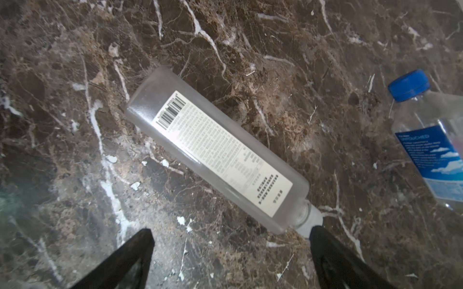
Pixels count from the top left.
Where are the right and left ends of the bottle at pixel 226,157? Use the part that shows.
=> 316,232 and 140,84
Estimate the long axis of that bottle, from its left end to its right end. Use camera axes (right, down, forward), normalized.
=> x=0.78, y=0.62, z=0.03
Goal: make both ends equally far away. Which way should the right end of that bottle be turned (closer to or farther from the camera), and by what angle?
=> Turn it closer to the camera by 5 deg
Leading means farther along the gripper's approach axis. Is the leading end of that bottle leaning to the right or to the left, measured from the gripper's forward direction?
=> Left
